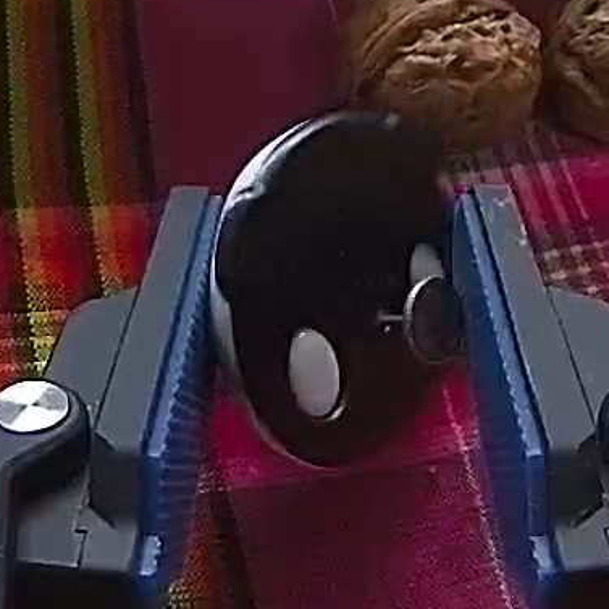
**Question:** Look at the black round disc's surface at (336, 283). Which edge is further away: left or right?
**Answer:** the right edge

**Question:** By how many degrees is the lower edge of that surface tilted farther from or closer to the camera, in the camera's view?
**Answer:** 3° farther from the camera

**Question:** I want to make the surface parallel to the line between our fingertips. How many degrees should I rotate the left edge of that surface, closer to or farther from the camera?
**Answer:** turn it 26° farther from the camera

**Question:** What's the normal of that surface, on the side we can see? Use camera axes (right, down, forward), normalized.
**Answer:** (0.42, 0.07, -0.91)

